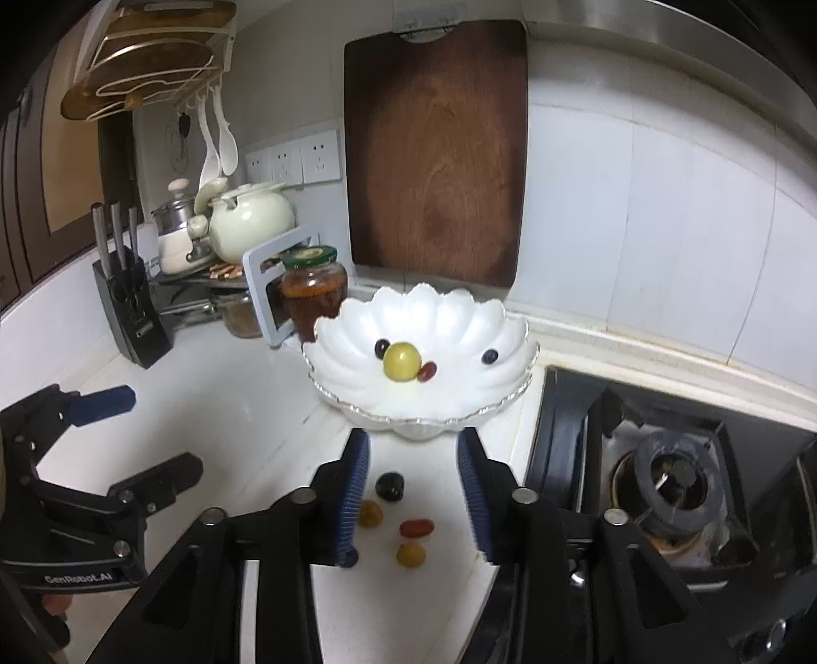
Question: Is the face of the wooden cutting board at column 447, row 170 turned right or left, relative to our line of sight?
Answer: Left

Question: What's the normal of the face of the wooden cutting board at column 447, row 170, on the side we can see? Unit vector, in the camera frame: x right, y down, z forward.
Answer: x=-0.44, y=0.47, z=-0.77

